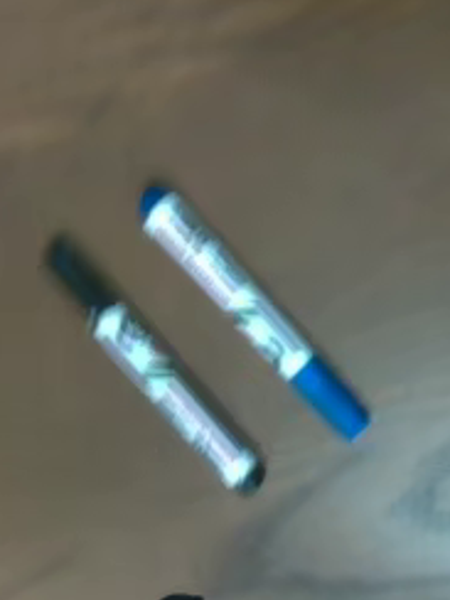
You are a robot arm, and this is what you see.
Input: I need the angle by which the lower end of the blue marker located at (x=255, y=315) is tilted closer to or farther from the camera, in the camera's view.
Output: Closer by 7°.
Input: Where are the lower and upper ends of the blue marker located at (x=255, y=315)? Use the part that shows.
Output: (x=363, y=431) and (x=142, y=193)
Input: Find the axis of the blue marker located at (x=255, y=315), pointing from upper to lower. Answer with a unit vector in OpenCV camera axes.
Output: [0.67, 0.73, -0.15]
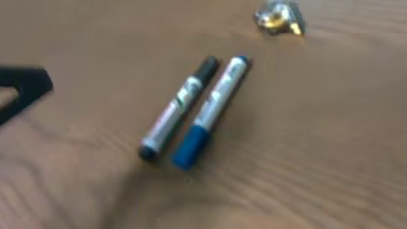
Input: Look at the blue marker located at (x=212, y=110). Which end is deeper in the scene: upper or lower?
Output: Upper.
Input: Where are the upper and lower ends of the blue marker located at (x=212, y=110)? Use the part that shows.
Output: (x=244, y=57) and (x=178, y=167)
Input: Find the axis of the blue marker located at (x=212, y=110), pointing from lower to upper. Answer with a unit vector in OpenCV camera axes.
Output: [0.41, -0.73, 0.55]
